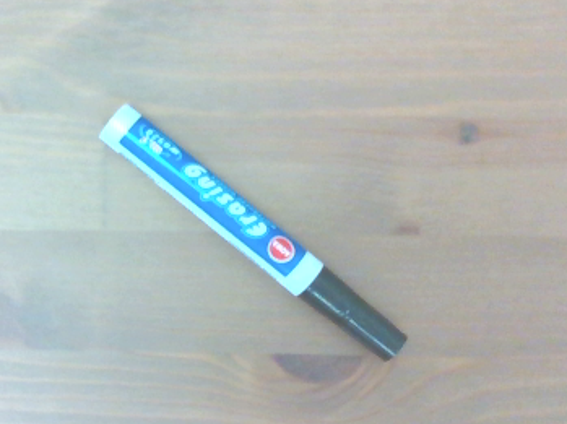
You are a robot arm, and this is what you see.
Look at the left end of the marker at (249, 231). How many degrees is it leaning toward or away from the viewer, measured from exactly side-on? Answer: 7° toward
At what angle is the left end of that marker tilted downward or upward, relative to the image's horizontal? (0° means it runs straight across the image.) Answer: 39° up
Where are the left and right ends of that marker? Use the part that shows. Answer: (110, 119) and (398, 351)
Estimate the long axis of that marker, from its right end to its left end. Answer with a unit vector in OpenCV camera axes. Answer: (-0.77, -0.63, -0.13)
